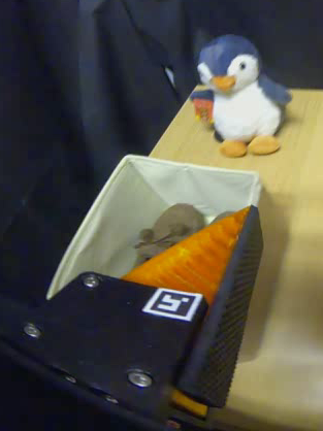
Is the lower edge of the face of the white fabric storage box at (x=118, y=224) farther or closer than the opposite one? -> farther
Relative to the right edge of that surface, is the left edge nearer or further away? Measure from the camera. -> nearer
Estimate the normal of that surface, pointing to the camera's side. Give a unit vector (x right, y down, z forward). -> x=0.76, y=0.21, z=-0.61
